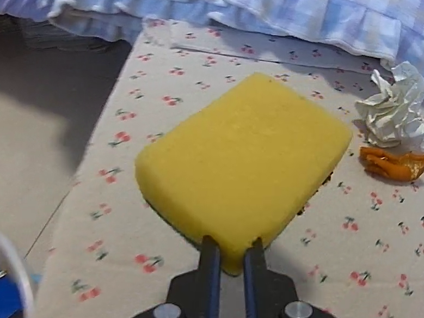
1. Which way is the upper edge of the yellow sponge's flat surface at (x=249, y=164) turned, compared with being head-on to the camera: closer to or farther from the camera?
Farther from the camera.
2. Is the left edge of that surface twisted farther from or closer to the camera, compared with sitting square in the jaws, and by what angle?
8° closer to the camera.
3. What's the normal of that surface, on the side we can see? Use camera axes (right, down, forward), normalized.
(0.10, -0.58, -0.81)
